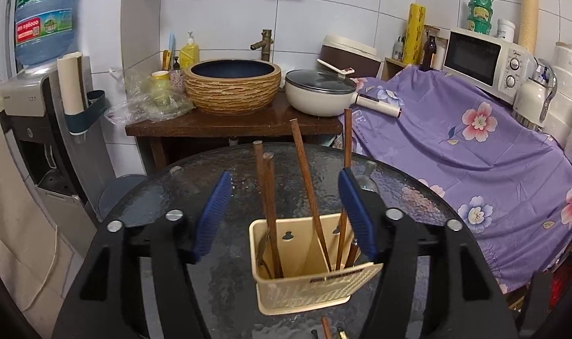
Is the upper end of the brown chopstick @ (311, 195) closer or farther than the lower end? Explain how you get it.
Ends: upper (292, 119); lower (329, 271)
Axis, lower to upper (right, down, forward): x=-0.24, y=-0.93, z=-0.29
Result: closer
